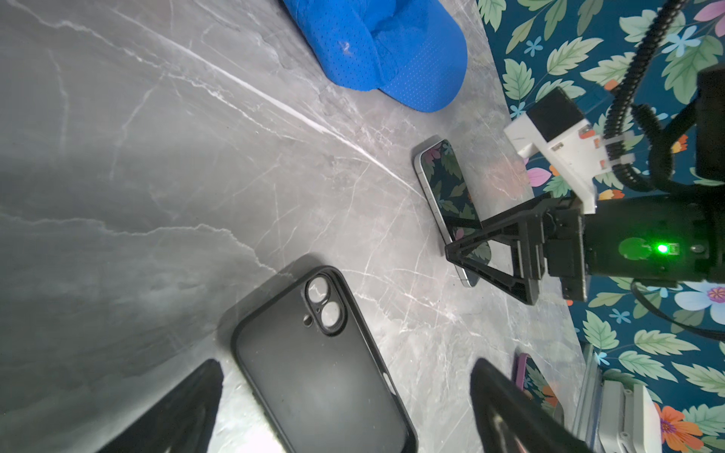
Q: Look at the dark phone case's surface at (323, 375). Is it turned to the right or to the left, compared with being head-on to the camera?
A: Right.
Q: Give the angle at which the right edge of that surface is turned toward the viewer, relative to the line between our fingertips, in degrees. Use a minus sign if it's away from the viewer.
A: -37
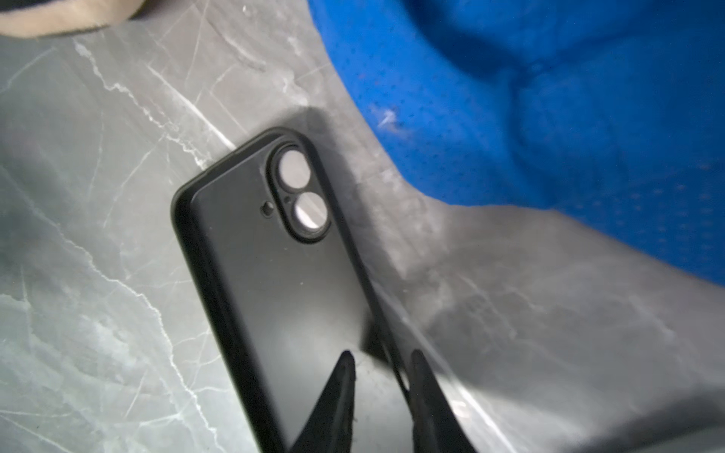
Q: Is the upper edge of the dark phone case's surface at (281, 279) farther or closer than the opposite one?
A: Closer.
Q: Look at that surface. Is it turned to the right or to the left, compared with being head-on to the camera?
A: Left.
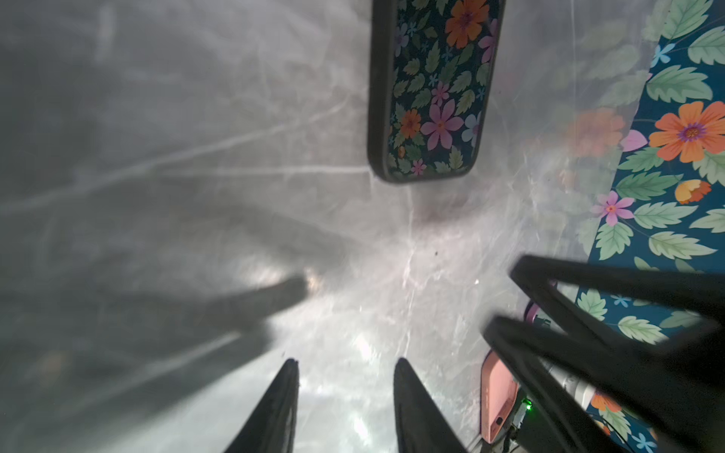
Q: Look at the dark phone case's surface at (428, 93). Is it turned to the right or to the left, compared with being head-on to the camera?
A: Right.
